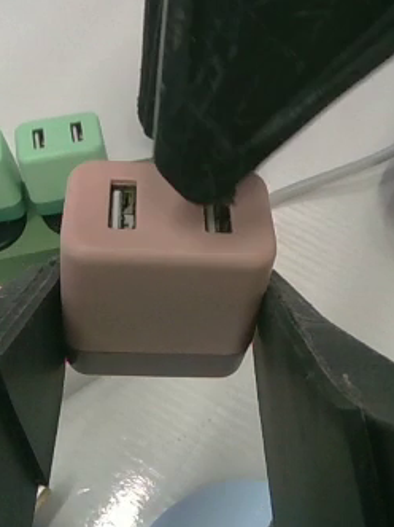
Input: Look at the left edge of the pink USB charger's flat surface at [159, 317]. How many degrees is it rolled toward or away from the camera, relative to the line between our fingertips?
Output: 0 degrees
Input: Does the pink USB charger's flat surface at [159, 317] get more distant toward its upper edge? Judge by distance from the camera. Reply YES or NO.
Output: NO
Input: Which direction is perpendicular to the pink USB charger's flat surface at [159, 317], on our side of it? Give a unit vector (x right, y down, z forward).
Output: x=0.01, y=0.73, z=-0.69
